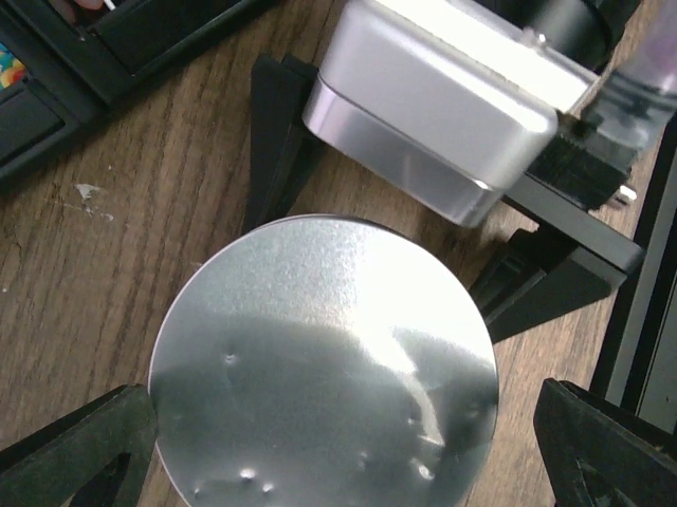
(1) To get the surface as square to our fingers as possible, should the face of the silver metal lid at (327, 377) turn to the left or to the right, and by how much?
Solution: 0 degrees
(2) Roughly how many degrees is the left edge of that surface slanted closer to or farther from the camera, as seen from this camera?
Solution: 3 degrees farther
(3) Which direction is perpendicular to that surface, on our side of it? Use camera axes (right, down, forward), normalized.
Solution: x=-0.02, y=0.06, z=-1.00
